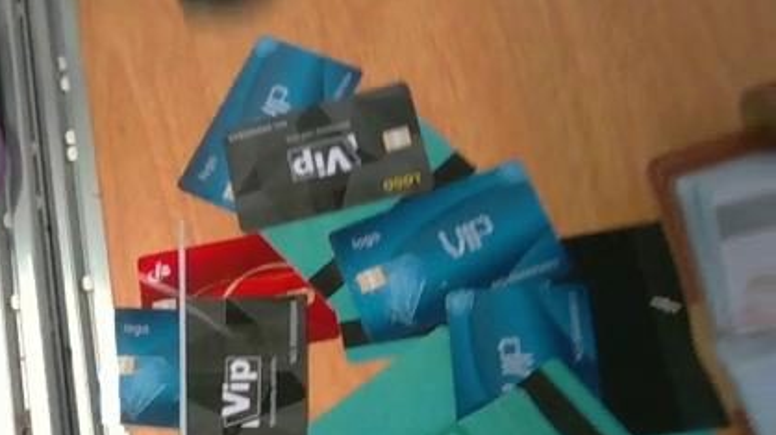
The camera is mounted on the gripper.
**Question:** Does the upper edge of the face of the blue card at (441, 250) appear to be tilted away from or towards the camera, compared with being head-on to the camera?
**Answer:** away

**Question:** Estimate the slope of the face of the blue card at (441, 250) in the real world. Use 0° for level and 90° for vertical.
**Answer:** 0 deg

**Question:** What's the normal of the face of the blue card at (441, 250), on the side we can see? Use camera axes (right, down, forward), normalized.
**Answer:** x=0.04, y=-0.39, z=-0.92

